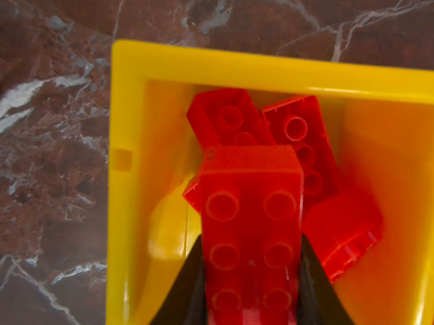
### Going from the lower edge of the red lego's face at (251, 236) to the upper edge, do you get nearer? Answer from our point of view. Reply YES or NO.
YES

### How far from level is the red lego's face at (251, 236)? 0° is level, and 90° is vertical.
3°

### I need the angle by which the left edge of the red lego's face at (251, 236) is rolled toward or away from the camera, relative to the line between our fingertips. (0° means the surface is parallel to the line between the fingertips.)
toward the camera by 1°

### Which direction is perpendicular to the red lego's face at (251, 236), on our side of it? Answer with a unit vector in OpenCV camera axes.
[-0.11, 0.36, -0.93]

